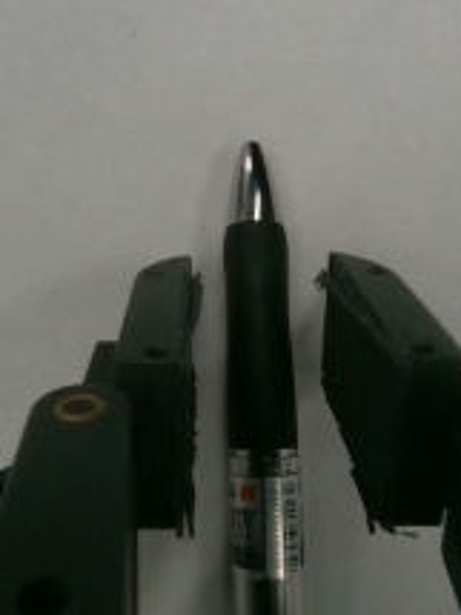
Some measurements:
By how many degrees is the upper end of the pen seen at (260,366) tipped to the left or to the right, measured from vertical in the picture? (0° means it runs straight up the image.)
2 degrees to the left.
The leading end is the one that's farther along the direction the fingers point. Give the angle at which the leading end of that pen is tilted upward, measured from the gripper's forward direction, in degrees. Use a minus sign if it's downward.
59
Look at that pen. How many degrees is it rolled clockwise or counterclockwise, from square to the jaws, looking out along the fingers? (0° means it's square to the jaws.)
0 degrees.
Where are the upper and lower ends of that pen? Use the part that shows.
(253,144) and (267,614)
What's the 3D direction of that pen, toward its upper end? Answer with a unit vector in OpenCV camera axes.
(-0.02, -0.98, 0.17)
